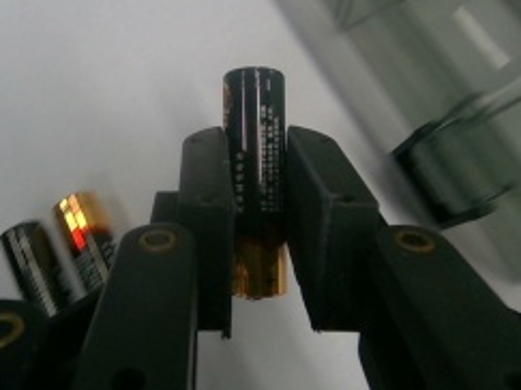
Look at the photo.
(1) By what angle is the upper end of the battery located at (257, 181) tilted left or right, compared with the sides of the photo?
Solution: Left by 3 degrees
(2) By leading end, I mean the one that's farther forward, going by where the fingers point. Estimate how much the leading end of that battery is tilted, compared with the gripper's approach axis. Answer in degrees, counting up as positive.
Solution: 65
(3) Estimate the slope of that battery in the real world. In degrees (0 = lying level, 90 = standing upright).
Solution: 8 degrees
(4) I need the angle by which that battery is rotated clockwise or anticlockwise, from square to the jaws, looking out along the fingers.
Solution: Anticlockwise by 2 degrees
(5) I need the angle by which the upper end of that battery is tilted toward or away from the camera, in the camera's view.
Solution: Away from the camera by 3 degrees
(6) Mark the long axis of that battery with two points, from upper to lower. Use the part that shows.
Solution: (252, 68) and (263, 298)
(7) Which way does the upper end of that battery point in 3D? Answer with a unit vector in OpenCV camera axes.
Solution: [-0.04, -1.00, 0.02]
